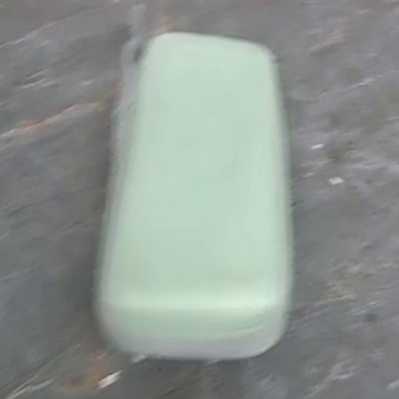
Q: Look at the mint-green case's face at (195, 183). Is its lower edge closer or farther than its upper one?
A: Closer
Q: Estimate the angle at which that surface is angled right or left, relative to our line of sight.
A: Right by 2 degrees
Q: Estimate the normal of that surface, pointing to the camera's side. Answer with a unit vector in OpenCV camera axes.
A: (0.03, -0.64, -0.77)
